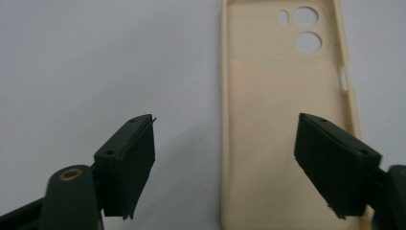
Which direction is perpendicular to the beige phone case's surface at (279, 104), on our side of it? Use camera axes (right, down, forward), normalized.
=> x=-0.05, y=-0.26, z=-0.96
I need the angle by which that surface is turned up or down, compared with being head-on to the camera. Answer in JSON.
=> {"direction": "up", "degrees": 18}
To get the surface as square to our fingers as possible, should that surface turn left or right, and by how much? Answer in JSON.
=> {"turn": "right", "degrees": 4}
